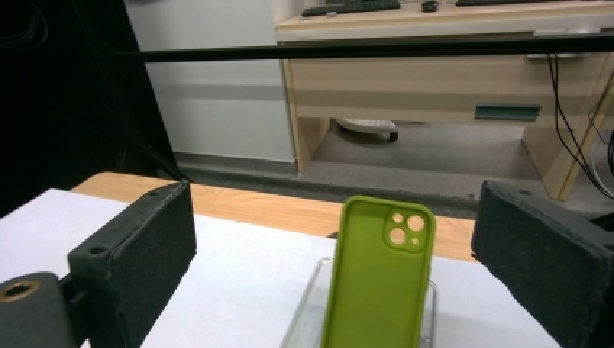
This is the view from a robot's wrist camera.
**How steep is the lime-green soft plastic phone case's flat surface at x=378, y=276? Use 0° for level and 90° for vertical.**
51°

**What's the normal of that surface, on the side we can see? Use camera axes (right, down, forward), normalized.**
[-0.30, -0.13, -0.94]

